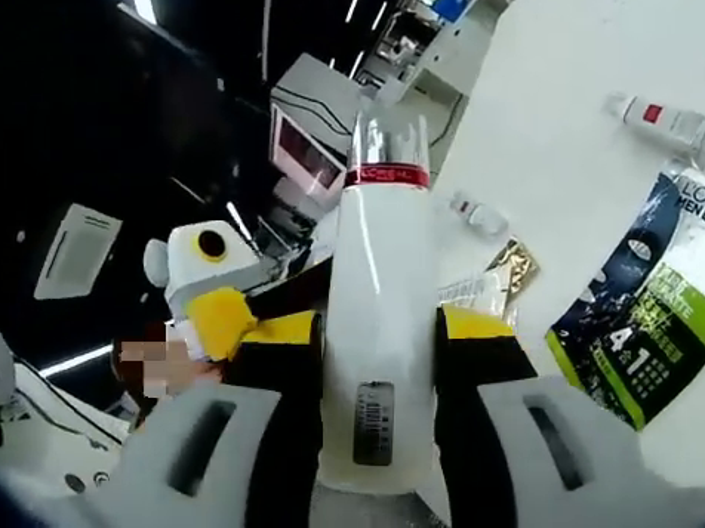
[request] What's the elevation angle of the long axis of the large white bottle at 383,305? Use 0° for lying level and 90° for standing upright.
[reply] 21°
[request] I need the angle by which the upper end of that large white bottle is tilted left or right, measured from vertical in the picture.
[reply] right by 2°
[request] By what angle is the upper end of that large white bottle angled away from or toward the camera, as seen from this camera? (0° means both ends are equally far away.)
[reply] away by 12°
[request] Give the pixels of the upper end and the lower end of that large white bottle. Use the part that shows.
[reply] 387,111 and 377,493
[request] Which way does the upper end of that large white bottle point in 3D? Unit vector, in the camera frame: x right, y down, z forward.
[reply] (0.06, -0.96, 0.26)
